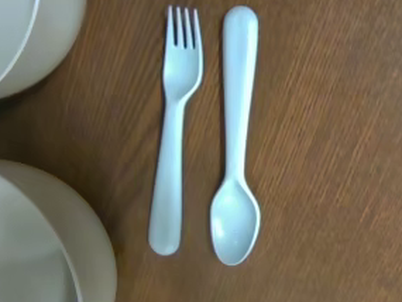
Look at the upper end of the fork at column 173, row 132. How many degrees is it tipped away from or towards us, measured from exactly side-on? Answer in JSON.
{"direction": "towards", "degrees": 8}

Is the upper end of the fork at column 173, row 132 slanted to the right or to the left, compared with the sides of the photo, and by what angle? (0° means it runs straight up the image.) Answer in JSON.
{"direction": "right", "degrees": 6}

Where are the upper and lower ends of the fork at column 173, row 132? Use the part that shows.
column 186, row 8 and column 162, row 254

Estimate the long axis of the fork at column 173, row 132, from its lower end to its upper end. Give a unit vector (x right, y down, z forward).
x=0.11, y=-0.98, z=-0.16

